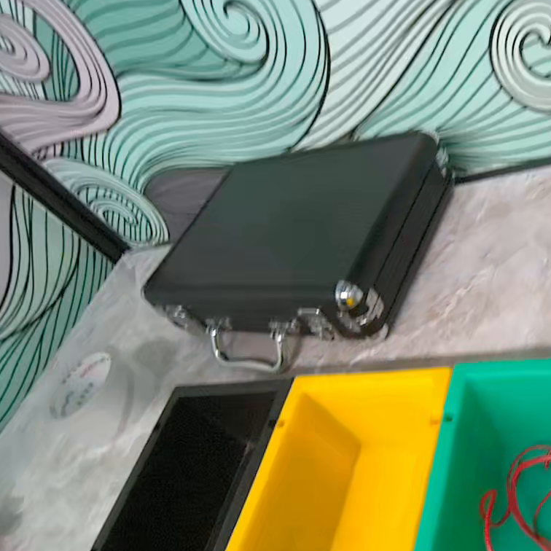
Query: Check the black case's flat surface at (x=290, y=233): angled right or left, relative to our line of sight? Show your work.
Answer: Normal (right, down, forward): [-0.60, -0.64, -0.48]
Result: left
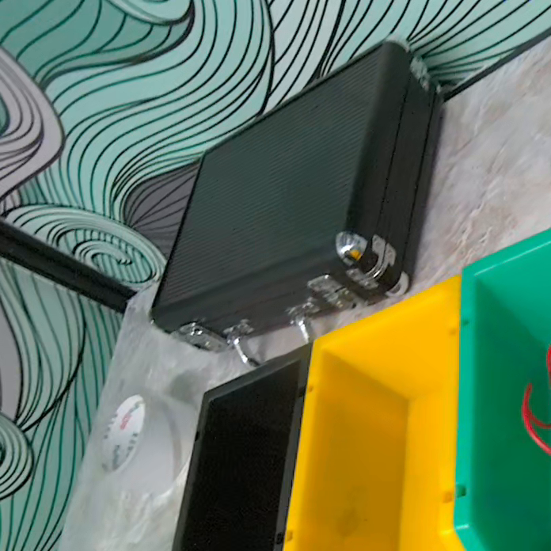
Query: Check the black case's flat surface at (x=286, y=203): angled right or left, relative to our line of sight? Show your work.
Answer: Normal (right, down, forward): [-0.78, -0.48, -0.40]
Result: left
